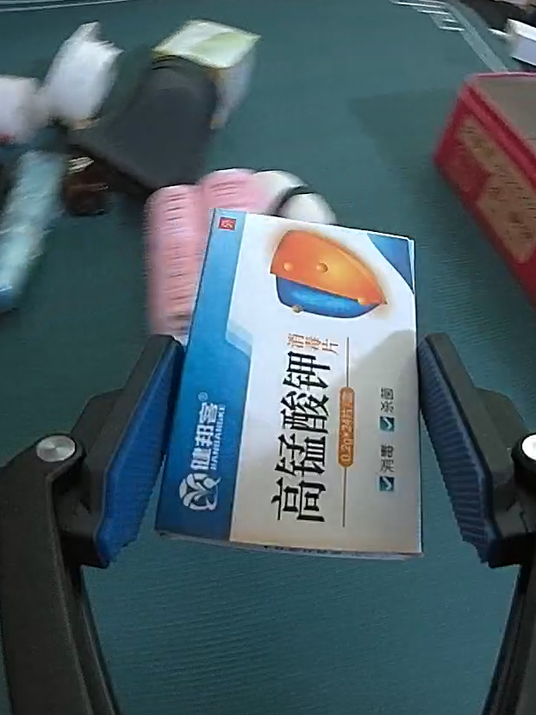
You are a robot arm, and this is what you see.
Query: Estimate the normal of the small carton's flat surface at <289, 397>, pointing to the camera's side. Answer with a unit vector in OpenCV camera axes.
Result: [0.09, -0.42, -0.90]
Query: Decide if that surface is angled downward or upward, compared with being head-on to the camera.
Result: up
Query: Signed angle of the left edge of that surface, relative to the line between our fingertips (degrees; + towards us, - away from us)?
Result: 7
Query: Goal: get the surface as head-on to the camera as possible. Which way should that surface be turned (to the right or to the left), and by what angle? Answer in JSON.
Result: {"turn": "left", "degrees": 8}
